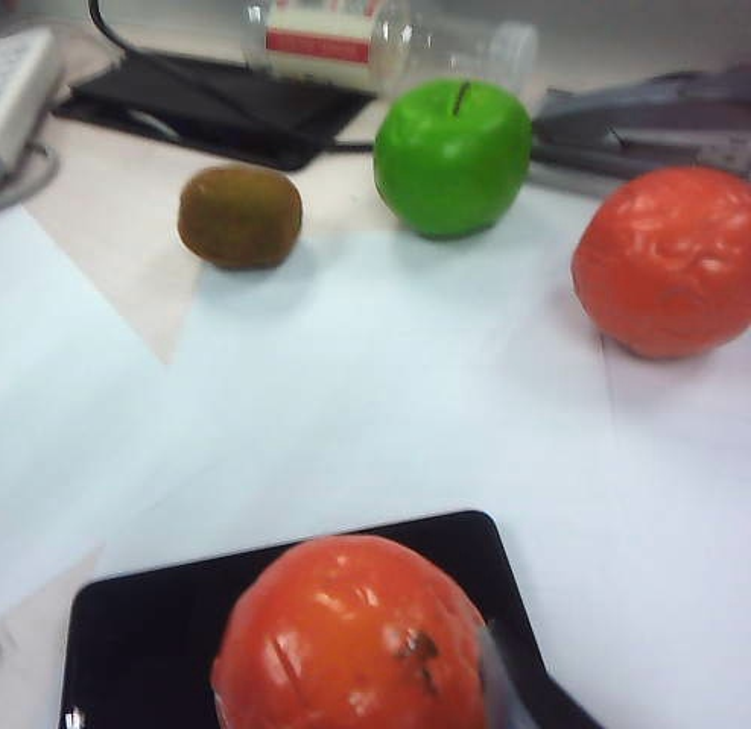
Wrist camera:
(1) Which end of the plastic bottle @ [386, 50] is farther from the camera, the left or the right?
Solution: the left end
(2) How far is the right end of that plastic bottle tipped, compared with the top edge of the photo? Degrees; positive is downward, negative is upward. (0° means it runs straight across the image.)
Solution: 0
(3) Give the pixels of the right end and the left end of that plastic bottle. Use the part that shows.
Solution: [536, 52] and [243, 49]
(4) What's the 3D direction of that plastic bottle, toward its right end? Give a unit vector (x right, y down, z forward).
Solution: x=0.95, y=0.18, z=-0.24
